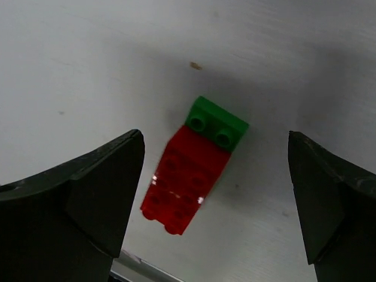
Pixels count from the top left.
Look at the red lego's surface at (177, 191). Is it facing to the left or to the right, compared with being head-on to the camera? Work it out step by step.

Normal (right, down, forward): x=-0.38, y=0.52, z=-0.77
Result: left

